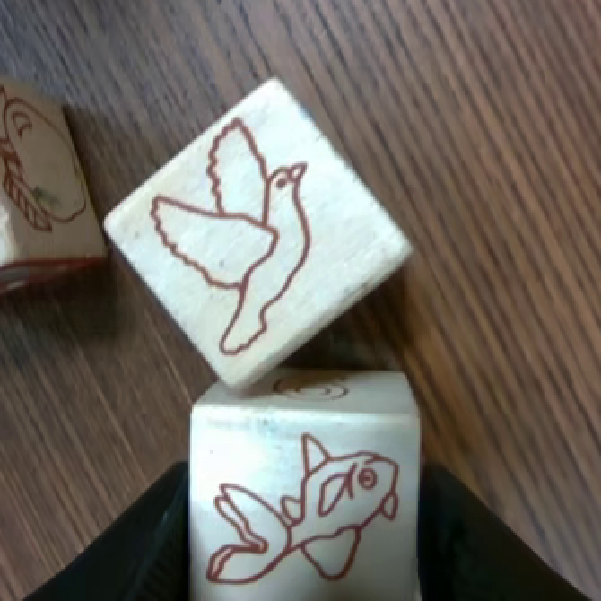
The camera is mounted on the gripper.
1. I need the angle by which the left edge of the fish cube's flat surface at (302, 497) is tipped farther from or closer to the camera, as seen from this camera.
Farther from the camera by 3°.
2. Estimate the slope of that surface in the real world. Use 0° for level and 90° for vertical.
3°.
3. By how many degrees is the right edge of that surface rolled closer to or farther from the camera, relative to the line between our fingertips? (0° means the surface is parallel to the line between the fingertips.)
Closer to the camera by 2°.
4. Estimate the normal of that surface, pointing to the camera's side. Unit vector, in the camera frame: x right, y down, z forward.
x=-0.05, y=0.06, z=-1.00
